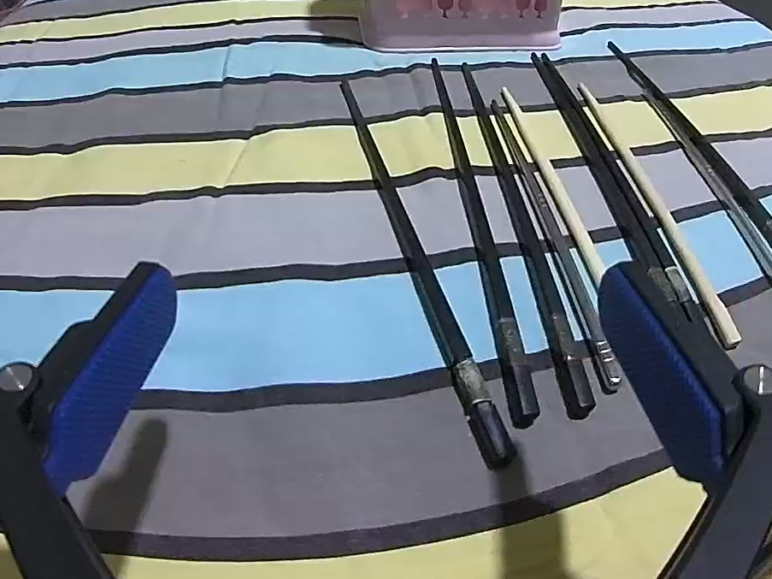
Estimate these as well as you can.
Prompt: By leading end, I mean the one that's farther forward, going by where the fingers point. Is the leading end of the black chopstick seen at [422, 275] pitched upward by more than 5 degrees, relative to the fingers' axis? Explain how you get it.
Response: Ends: upper [342, 81]; lower [504, 466]
Axis, lower to upper (right, down, forward): x=-0.25, y=-0.74, z=0.62
Fingers: x=-0.01, y=-0.56, z=0.83
Result: yes

